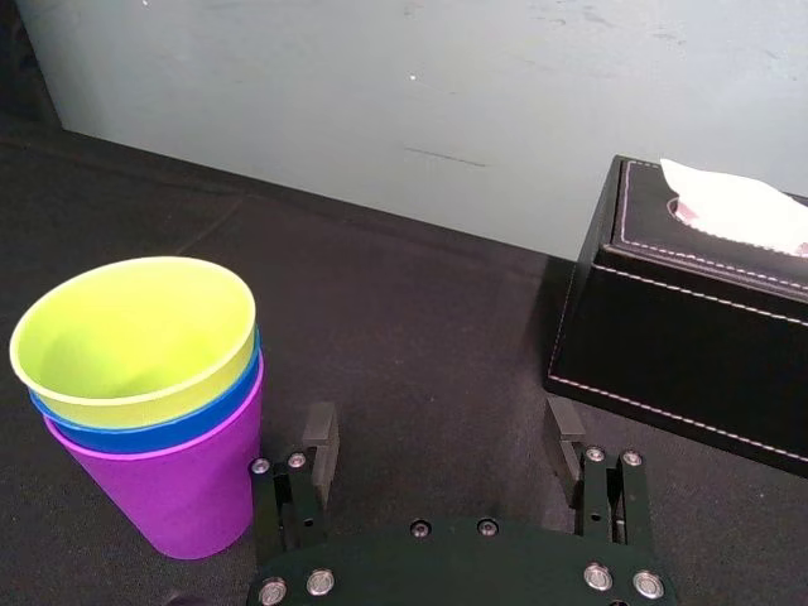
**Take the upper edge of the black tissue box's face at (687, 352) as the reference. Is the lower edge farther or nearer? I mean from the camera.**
Farther

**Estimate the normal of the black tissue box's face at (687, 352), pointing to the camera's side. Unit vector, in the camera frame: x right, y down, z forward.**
x=-0.38, y=0.56, z=-0.74

